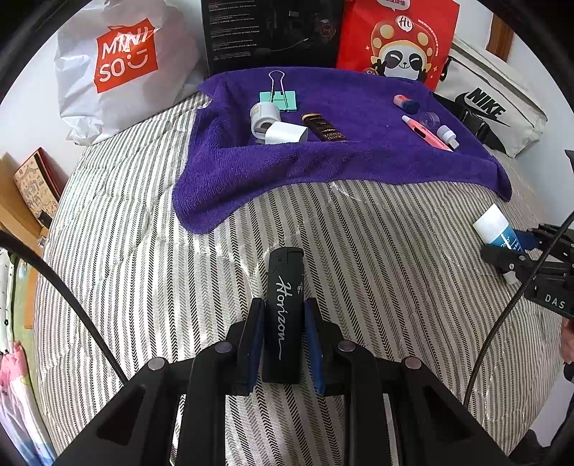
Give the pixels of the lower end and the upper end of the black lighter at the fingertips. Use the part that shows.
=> (281, 383) and (286, 247)
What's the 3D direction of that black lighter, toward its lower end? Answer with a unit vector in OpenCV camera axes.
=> [-0.03, 0.89, -0.45]
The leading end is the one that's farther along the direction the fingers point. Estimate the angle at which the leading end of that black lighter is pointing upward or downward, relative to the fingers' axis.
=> Up by 52°
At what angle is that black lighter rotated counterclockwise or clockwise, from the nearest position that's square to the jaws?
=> CW by 3°
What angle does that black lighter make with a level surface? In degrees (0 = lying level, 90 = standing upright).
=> 5°
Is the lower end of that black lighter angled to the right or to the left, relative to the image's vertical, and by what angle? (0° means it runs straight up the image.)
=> Left by 2°
